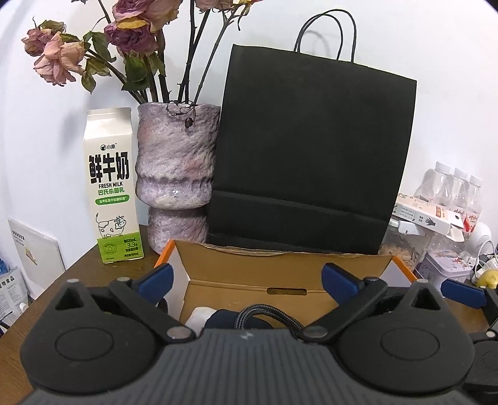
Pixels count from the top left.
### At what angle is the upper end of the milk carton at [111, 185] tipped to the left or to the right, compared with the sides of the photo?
6° left.

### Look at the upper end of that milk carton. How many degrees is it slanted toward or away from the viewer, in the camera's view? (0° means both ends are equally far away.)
16° toward.

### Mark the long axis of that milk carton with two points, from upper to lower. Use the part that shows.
[108, 108] and [123, 261]

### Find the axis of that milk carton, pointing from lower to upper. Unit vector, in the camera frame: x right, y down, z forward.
x=0.07, y=-0.94, z=-0.34

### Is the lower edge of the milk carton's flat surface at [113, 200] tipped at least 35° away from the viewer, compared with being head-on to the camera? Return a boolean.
False

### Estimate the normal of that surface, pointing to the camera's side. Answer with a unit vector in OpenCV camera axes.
x=0.50, y=0.35, z=-0.79

